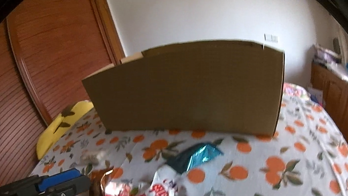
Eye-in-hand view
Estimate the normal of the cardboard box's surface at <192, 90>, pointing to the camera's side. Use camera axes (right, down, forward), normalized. (-0.28, 0.46, -0.84)
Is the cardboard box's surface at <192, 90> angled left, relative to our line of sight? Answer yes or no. yes
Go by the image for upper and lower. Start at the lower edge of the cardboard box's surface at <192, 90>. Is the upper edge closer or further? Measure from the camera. closer
